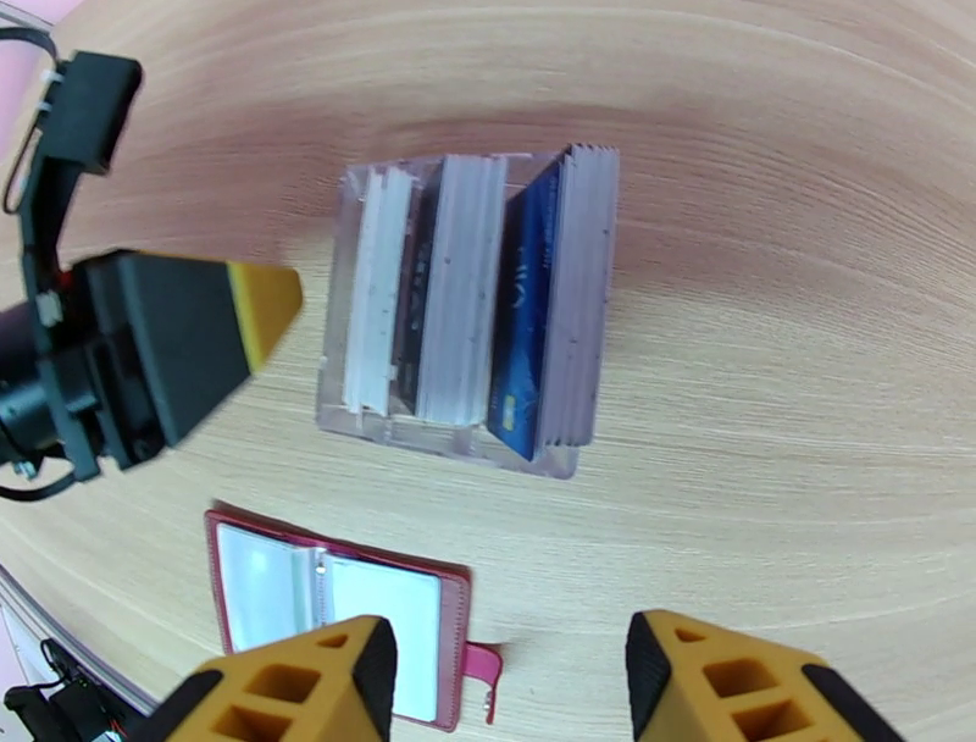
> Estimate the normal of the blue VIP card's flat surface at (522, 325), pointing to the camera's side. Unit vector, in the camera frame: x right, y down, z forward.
x=-0.91, y=-0.08, z=-0.40
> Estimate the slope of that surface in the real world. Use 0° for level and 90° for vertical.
56 degrees
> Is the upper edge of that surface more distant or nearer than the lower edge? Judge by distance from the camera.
more distant
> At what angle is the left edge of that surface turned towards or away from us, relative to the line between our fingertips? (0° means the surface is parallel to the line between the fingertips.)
away from us by 64 degrees
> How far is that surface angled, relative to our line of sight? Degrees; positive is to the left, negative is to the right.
63
